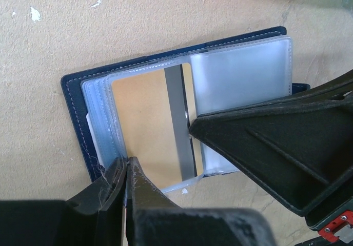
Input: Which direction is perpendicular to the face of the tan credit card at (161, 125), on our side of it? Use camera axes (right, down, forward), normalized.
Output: [0.37, 0.24, -0.90]
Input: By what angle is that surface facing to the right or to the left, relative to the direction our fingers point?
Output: right by 15°
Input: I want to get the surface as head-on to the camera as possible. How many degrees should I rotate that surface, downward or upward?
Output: turn it up by 15°
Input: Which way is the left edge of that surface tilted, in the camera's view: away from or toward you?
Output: toward
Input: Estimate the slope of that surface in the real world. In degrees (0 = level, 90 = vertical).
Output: 5°
